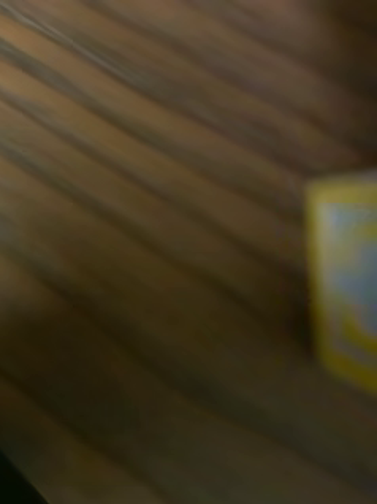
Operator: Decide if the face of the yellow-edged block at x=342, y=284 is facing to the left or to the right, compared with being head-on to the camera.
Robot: to the left
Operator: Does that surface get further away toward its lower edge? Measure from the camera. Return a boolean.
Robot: true
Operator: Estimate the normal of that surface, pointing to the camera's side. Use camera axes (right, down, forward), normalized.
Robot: x=-0.95, y=0.12, z=-0.29
